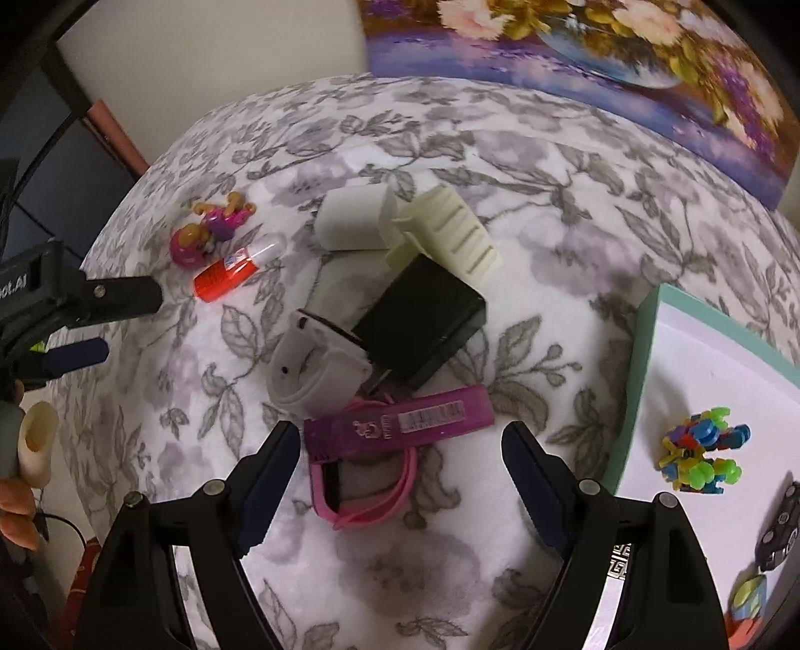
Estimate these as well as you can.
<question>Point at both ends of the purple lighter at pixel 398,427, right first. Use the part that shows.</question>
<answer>491,403 and 305,445</answer>
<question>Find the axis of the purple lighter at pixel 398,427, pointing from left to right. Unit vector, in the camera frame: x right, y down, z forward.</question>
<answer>(0.98, -0.21, 0.07)</answer>
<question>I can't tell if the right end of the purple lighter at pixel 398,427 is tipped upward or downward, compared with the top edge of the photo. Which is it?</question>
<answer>Upward</answer>
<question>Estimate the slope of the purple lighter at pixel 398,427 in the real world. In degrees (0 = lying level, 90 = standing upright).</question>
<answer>10 degrees</answer>
